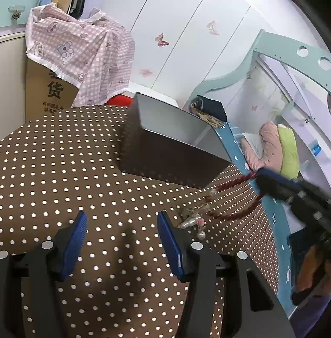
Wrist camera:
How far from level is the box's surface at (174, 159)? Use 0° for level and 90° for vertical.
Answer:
89 deg
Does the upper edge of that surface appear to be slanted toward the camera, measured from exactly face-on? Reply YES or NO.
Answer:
YES
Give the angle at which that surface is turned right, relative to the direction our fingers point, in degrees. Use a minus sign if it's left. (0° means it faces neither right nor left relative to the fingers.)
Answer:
-1
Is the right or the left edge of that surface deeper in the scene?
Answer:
the right edge
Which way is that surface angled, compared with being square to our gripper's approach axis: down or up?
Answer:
down
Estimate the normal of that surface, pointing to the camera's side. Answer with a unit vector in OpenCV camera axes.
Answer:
x=0.15, y=0.77, z=-0.62
